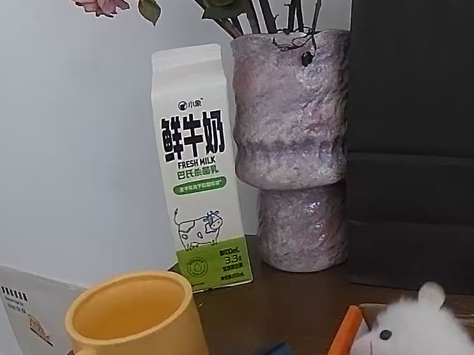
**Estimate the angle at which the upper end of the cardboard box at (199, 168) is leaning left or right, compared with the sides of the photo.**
left by 7°

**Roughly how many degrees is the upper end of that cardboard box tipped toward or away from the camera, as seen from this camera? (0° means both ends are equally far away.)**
toward by 11°

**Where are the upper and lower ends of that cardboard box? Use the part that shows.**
(188, 46) and (219, 288)

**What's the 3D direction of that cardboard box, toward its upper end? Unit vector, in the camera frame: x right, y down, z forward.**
(-0.13, -0.97, -0.20)

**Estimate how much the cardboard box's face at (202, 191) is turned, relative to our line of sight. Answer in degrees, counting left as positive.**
-2

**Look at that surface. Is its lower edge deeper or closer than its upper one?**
deeper

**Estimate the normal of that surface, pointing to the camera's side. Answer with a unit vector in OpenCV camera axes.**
(0.11, 0.21, -0.97)

